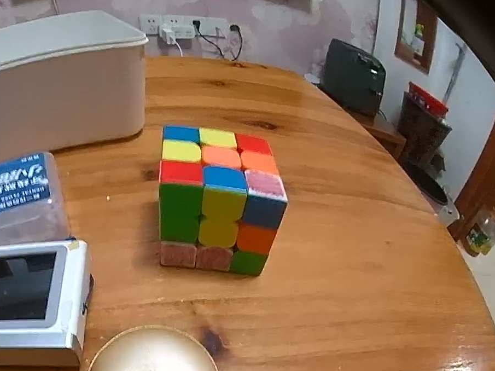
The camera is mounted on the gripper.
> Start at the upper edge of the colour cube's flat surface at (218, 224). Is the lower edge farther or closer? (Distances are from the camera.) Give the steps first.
Normal (right, down, forward): [0.10, 0.59, -0.80]
Result: farther
